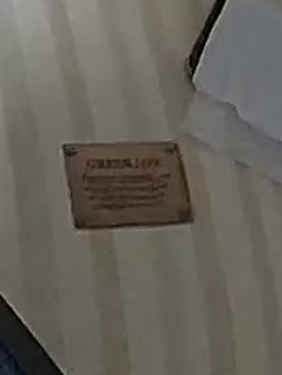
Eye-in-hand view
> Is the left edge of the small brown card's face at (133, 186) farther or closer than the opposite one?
Closer.
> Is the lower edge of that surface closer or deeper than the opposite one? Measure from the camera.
Closer.
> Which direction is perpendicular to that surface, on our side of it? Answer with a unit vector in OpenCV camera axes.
(0.40, -0.41, -0.82)
